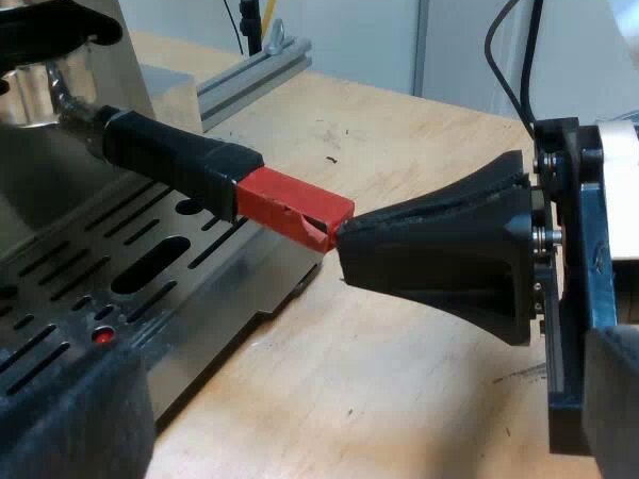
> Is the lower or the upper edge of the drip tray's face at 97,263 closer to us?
lower
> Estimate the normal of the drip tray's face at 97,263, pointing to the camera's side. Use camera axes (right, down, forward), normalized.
x=0.00, y=-0.80, z=-0.60
